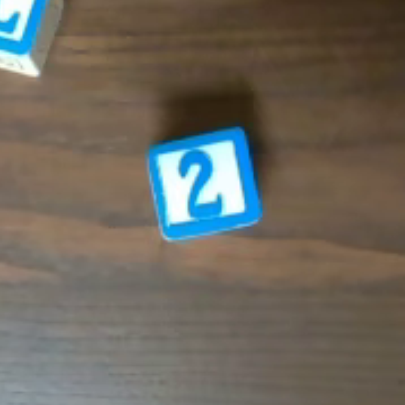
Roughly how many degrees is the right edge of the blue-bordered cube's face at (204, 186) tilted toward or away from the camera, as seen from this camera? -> 3 degrees away from the camera
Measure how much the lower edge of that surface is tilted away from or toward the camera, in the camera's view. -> 4 degrees toward the camera
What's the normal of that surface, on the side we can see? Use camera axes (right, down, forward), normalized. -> [0.04, -0.06, -1.00]
